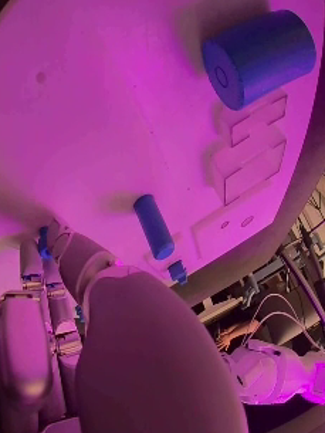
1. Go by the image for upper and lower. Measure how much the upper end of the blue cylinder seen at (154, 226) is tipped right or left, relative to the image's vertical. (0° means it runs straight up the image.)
23° left
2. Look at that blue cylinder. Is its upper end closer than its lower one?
no
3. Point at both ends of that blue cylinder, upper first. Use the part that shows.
(140, 196) and (166, 257)
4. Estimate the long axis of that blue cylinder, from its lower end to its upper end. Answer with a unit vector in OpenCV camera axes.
x=-0.42, y=-0.71, z=0.56
